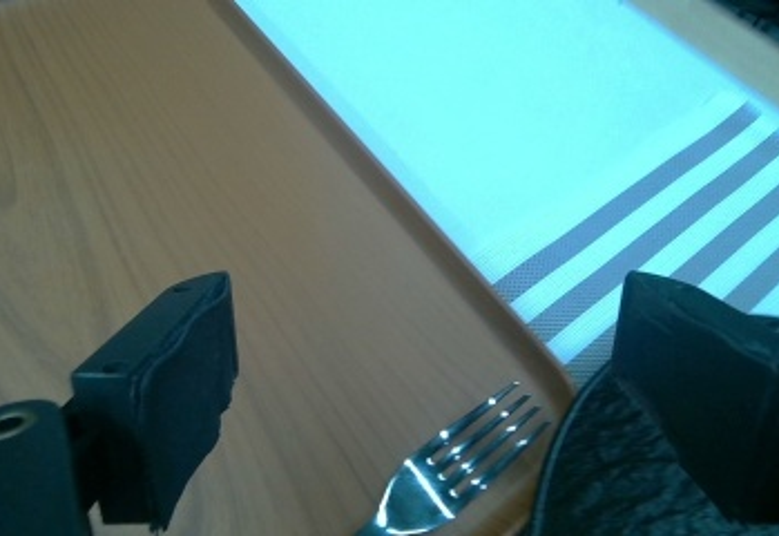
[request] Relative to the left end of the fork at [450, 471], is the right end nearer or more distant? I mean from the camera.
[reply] more distant
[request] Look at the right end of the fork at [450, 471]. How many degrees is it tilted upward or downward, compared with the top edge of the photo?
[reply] 34° up
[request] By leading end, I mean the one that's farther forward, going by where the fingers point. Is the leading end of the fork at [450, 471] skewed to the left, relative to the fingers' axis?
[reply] no
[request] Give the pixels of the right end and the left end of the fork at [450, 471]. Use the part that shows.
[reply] [539, 410] and [357, 533]
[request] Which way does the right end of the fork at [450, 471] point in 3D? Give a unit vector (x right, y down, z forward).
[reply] x=0.85, y=-0.42, z=0.32
